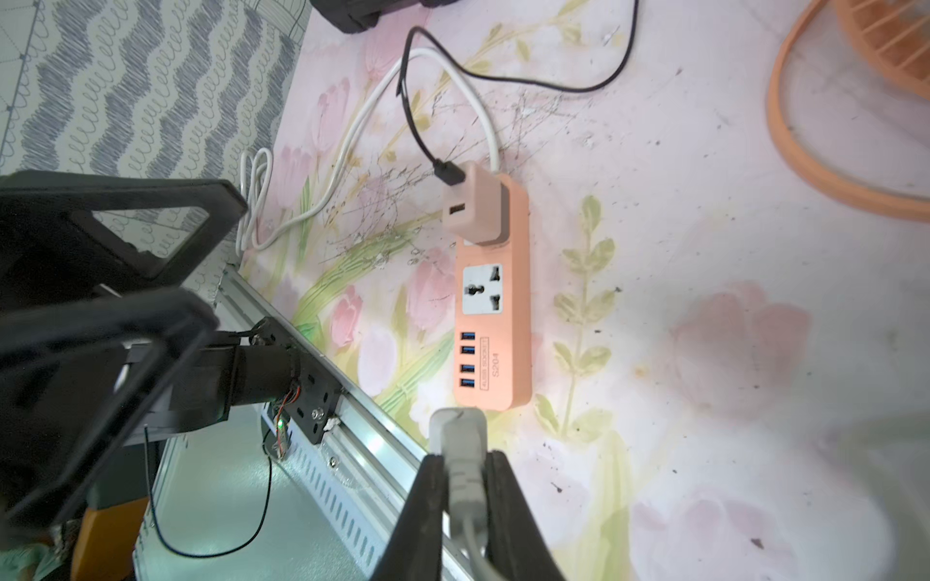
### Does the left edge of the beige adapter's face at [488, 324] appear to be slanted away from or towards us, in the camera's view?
Away from us

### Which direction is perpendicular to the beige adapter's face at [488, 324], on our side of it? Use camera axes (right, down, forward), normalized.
(-0.56, -0.13, -0.82)

